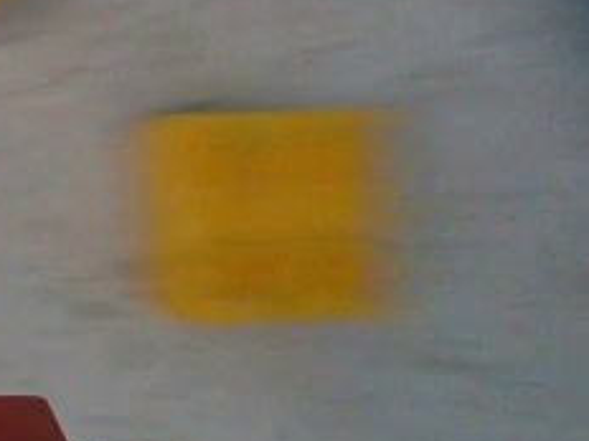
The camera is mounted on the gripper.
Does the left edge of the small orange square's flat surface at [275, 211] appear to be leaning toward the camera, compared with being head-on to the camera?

yep

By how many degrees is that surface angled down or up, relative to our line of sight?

down by 3 degrees

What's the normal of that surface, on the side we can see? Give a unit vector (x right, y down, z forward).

[0.38, 0.06, -0.92]

